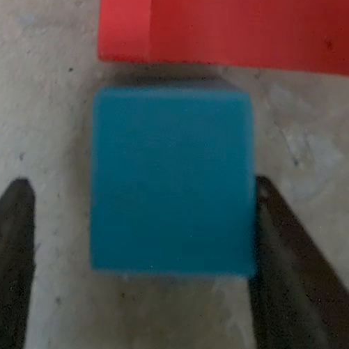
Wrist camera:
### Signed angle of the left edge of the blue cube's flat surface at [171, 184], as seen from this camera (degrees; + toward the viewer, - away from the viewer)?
1

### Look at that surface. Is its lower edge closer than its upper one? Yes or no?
no

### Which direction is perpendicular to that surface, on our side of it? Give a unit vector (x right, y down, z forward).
x=0.02, y=0.25, z=-0.97

